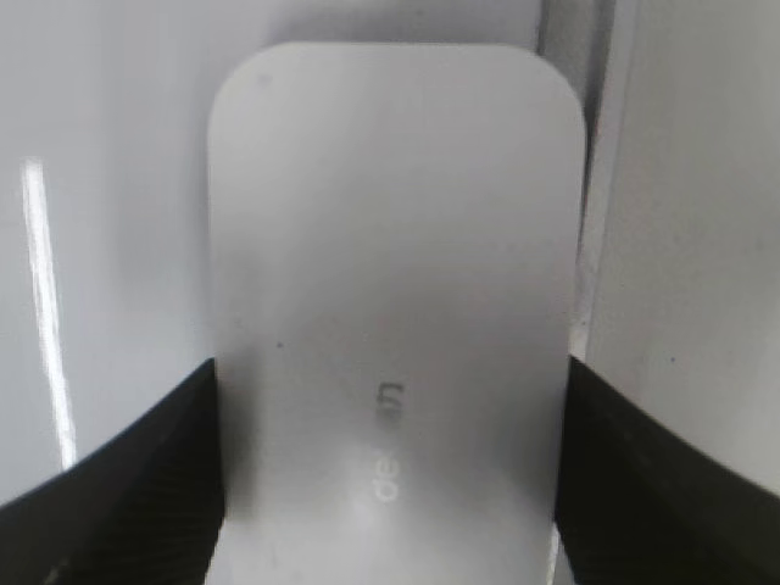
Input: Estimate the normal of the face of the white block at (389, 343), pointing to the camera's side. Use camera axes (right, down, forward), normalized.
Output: (-0.03, 0.22, -0.97)
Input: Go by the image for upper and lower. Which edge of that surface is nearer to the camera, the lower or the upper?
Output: The upper edge.
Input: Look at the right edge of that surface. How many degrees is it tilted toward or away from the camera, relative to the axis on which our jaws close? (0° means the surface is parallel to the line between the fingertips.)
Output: 3 degrees toward the camera.
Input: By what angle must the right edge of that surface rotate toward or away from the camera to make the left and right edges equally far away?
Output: Turn it 2 degrees away from the camera.
